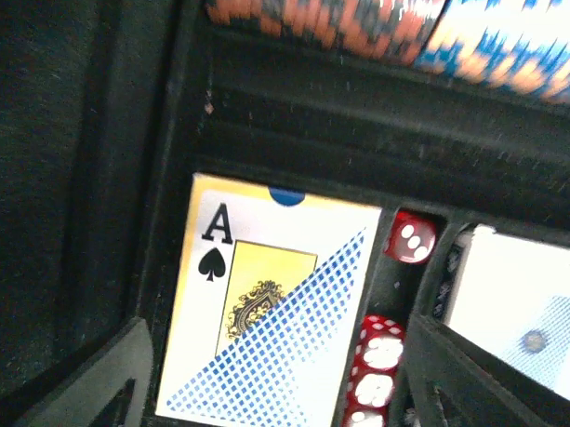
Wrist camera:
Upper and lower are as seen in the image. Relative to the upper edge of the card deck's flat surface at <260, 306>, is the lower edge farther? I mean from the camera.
Yep.
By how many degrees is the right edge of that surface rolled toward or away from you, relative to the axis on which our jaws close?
Away by 1 degree.
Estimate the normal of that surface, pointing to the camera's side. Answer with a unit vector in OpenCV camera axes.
(0.04, 0.14, -0.99)
